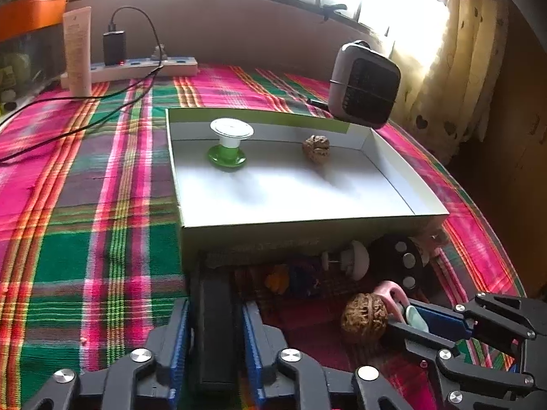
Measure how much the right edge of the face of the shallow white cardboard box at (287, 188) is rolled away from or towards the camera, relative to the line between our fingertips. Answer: Away from the camera by 5 degrees.
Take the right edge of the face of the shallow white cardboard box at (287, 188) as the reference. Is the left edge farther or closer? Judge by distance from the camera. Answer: Closer.
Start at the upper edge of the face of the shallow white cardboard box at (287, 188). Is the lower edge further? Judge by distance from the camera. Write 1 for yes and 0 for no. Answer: 0
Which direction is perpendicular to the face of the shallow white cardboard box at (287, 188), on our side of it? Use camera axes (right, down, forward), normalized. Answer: (0.27, -0.71, -0.65)
